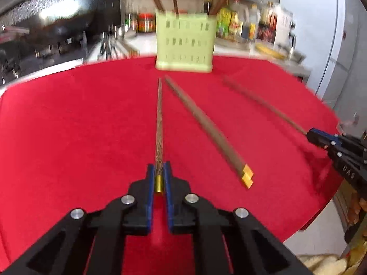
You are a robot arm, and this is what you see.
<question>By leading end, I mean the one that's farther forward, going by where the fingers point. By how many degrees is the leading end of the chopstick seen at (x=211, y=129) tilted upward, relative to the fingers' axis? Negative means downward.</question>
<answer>29</answer>
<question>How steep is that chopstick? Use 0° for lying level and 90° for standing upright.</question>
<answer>0 deg</answer>
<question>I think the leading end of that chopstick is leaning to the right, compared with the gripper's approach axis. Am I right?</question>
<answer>no</answer>
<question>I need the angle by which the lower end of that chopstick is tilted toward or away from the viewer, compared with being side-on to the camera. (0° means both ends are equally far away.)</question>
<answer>toward the viewer by 39 deg</answer>
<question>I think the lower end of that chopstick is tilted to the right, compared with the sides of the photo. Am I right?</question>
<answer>yes</answer>
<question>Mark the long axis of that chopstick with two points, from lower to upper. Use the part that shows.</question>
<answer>(x=252, y=185) and (x=165, y=76)</answer>
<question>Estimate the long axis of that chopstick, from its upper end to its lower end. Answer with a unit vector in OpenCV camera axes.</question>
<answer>[0.44, 0.69, -0.57]</answer>
